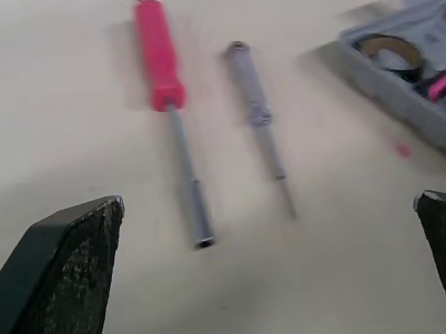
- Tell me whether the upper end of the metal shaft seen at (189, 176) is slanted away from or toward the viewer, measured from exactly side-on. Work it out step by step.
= Ends: upper (172, 104); lower (205, 247)
Axis, lower to upper (right, down, forward): [-0.23, -0.77, 0.59]
Result: Away
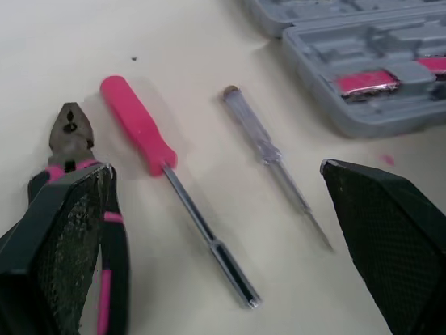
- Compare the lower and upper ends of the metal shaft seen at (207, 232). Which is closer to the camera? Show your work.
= Ends: lower (256, 307); upper (164, 165)
Axis, upper to lower (right, down, forward): [0.56, 0.72, -0.41]
Result: Lower
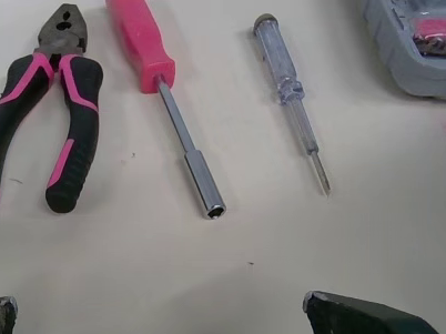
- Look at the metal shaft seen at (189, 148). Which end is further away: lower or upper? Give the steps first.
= Ends: upper (158, 76); lower (219, 216)
Axis, lower to upper (right, down, forward): [-0.37, -0.75, 0.55]
Result: Upper
